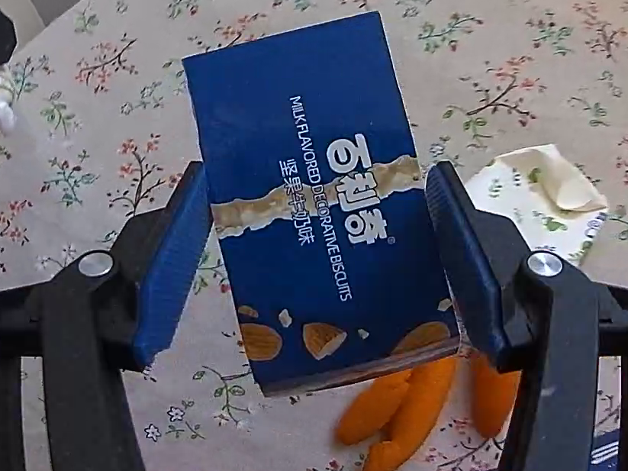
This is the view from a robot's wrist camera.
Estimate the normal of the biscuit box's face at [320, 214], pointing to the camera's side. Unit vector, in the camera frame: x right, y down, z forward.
(-0.03, 0.08, -1.00)
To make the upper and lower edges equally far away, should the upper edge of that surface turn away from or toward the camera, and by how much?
Turn it 2° away from the camera
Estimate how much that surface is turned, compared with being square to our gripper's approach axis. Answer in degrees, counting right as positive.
-1
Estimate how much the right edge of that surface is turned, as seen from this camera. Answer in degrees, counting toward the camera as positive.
1
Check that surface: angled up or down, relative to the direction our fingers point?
Up
